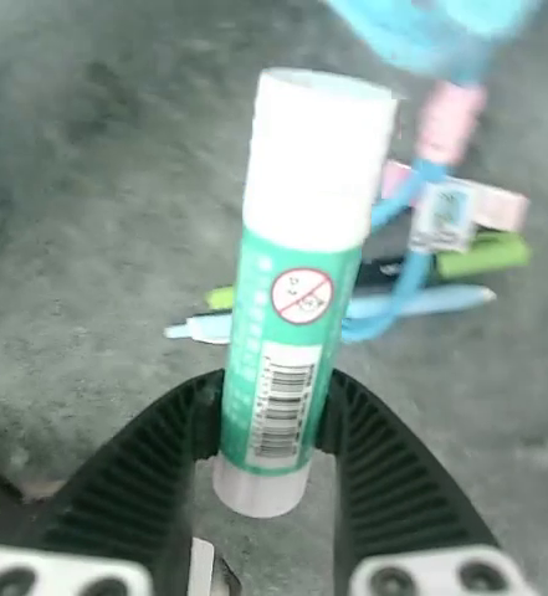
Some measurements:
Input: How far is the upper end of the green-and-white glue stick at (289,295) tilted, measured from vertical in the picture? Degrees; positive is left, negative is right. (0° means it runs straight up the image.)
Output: -9
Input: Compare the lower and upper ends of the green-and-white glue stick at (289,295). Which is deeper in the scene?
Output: the lower end
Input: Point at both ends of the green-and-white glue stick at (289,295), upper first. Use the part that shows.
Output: (324,73) and (255,517)
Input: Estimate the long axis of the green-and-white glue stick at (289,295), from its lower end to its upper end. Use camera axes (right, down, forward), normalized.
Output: (0.12, -0.84, -0.52)
